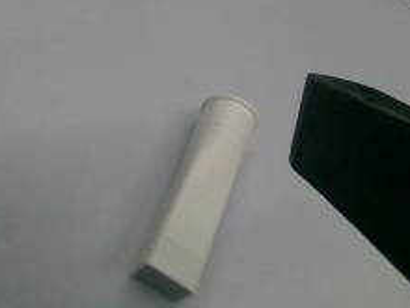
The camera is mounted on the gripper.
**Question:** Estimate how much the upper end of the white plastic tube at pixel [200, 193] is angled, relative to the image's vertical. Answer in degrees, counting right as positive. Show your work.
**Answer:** Ends: upper [232, 96]; lower [166, 296]
Result: 18

